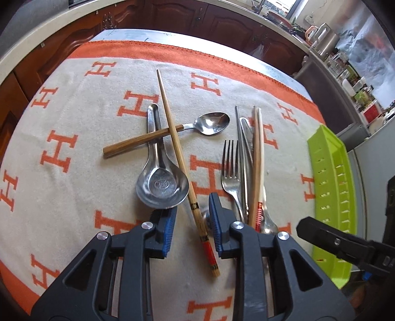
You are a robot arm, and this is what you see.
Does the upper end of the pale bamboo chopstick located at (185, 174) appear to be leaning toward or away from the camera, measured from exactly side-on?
Away
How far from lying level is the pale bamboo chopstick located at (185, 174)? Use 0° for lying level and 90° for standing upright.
0°
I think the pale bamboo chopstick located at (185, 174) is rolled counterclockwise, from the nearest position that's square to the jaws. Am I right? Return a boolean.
True
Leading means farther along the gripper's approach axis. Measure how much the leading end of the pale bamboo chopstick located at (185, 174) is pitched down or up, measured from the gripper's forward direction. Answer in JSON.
{"direction": "up", "degrees": 53}
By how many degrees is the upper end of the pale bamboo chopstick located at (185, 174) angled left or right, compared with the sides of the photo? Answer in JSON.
{"direction": "left", "degrees": 16}
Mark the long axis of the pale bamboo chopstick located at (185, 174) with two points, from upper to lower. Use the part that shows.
(157, 69) and (217, 276)
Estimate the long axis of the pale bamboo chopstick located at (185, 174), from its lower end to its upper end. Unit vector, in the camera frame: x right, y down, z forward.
x=-0.29, y=-0.91, z=0.31
